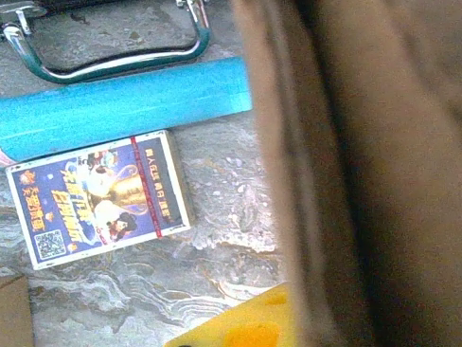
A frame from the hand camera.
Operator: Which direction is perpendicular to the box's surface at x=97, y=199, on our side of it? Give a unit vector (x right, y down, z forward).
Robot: [-0.06, 0.02, -1.00]
